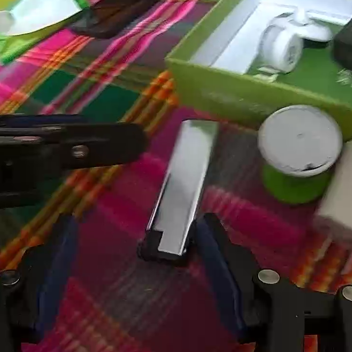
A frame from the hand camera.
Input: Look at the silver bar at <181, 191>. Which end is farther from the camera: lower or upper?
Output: the upper end
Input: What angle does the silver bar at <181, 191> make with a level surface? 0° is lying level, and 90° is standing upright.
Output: 2 degrees
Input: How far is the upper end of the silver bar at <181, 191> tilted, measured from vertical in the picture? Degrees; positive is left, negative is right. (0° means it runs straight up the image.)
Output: -16
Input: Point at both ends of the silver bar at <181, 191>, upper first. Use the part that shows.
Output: <201, 118> and <158, 264>
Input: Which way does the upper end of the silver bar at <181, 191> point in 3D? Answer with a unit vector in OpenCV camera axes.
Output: [0.26, -0.86, 0.44]
